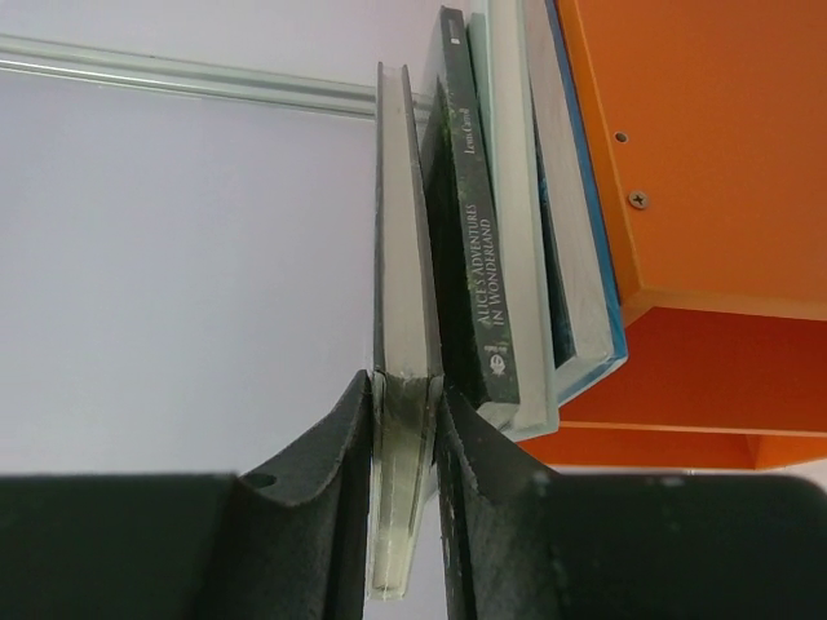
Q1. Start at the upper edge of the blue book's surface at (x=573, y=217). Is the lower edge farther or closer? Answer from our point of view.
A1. Closer

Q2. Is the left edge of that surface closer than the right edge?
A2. Yes

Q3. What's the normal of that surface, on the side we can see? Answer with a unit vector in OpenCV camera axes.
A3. x=0.23, y=-0.44, z=-0.86

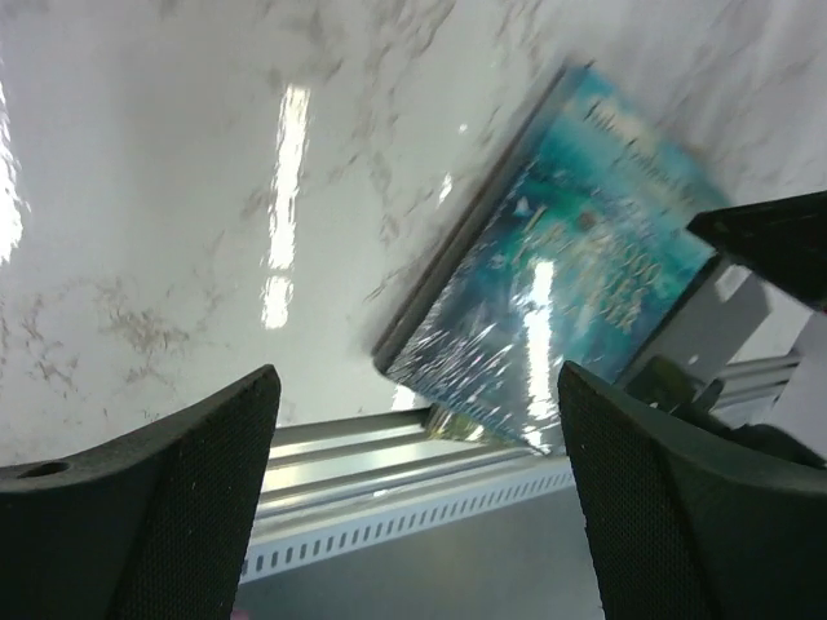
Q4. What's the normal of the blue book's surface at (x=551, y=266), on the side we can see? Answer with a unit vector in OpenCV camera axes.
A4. x=0.22, y=0.34, z=-0.92

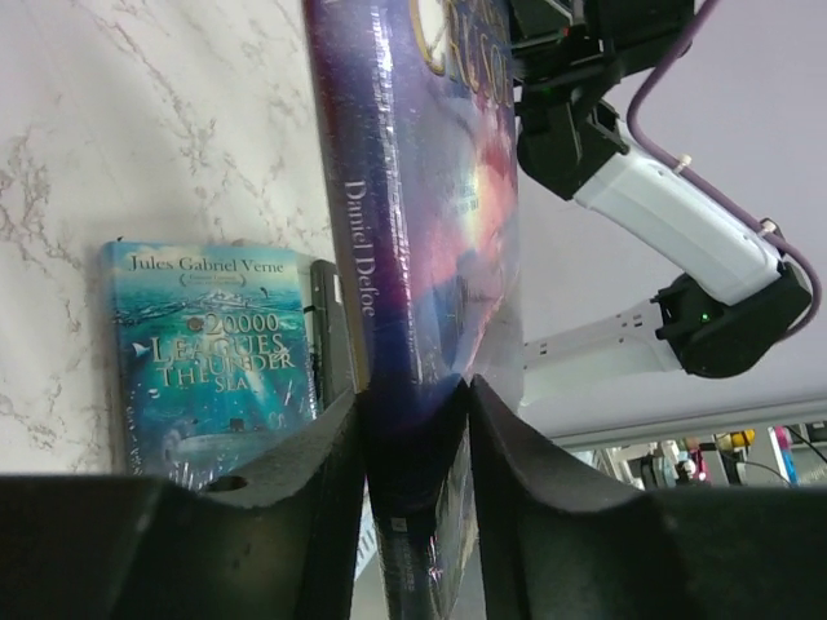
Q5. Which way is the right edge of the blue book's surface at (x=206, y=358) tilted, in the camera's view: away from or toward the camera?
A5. Away from the camera

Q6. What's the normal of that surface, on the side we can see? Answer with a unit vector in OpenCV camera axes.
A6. x=0.61, y=-0.26, z=-0.75

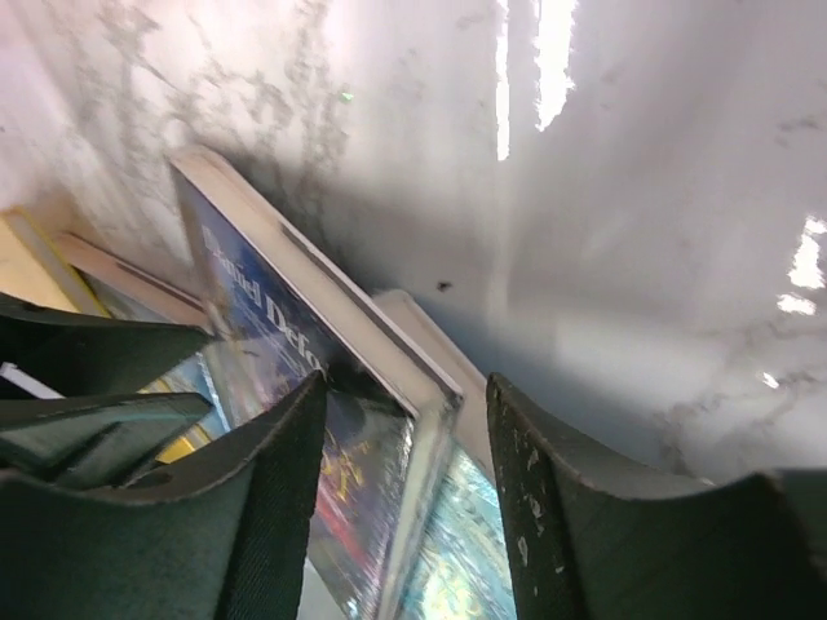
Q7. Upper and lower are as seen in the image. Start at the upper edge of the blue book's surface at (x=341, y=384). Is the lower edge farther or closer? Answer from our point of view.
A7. Farther

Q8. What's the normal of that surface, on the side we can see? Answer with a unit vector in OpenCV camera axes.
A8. x=-0.74, y=0.40, z=-0.54

